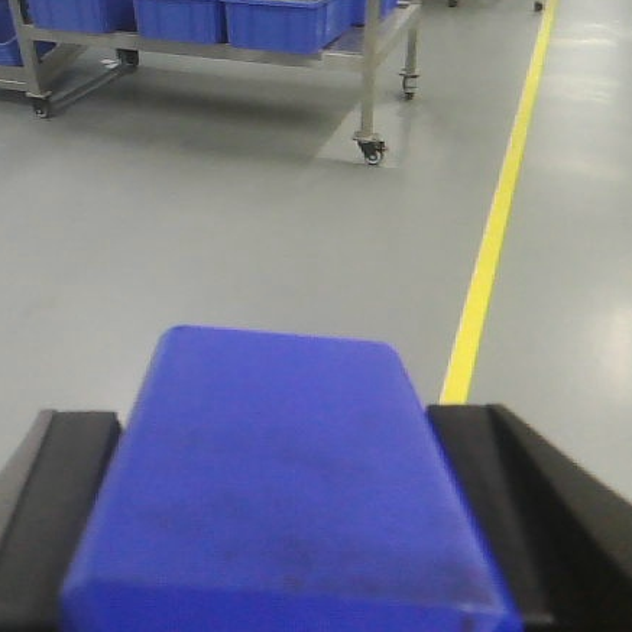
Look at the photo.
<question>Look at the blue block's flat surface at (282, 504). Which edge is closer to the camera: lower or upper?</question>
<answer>The lower edge</answer>
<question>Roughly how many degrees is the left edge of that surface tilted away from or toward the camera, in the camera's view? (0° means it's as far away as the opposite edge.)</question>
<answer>1 deg toward the camera</answer>
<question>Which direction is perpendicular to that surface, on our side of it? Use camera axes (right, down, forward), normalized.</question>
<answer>(0.03, -0.90, -0.43)</answer>
